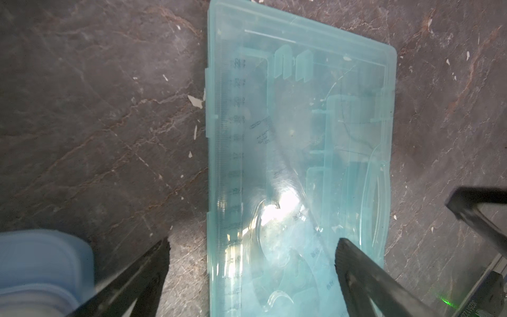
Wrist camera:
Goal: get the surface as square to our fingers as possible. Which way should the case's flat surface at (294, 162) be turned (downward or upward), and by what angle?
turn it 22 deg down
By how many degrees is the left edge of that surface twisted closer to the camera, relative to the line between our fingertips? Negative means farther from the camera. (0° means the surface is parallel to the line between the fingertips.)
22
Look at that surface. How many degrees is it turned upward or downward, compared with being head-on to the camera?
9 deg down
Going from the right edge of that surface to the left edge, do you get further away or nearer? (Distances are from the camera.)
nearer
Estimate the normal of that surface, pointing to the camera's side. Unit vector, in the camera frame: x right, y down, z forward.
(0.37, 0.11, -0.92)
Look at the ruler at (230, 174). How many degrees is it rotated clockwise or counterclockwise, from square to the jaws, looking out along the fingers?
2 deg CW
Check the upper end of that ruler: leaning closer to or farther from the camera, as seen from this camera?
closer
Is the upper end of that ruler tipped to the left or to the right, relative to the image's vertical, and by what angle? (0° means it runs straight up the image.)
1 deg right
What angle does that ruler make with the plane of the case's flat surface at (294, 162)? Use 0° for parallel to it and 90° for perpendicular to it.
0 deg
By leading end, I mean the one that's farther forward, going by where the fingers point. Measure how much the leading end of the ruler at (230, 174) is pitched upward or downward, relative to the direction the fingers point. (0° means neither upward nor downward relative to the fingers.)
68 deg up
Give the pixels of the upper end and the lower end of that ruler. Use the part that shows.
(232, 53) and (227, 316)
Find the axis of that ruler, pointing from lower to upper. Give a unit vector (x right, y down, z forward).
(0.03, -0.99, -0.11)
